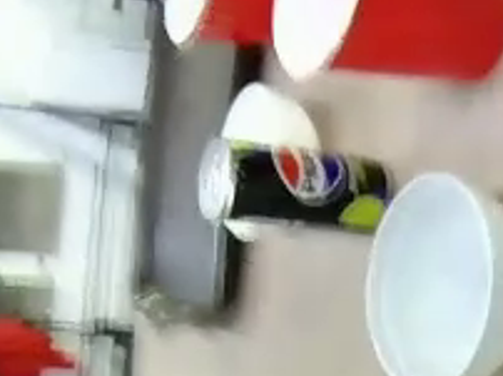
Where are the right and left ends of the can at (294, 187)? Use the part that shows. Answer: (389, 198) and (199, 178)
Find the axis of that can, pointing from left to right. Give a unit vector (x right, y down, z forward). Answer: [0.94, 0.09, 0.32]
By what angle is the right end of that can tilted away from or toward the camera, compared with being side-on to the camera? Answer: 22 degrees away
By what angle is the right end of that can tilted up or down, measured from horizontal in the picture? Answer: 6 degrees down
